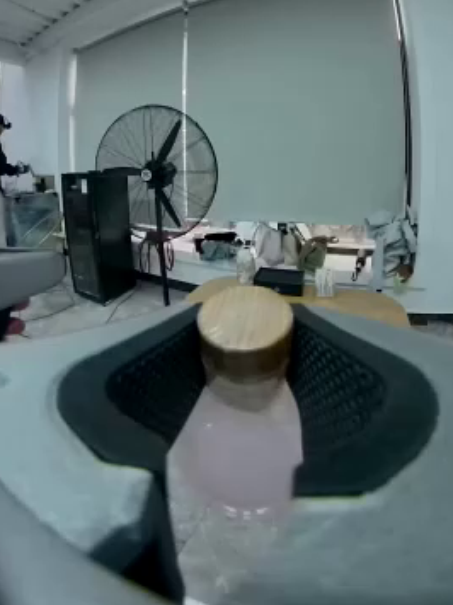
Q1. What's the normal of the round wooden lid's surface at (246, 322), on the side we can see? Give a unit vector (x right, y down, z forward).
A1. (-0.08, -0.61, -0.79)

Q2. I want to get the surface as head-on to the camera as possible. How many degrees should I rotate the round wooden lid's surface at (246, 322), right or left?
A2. turn it right by 3°

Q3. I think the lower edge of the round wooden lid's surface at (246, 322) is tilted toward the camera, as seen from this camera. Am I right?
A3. yes

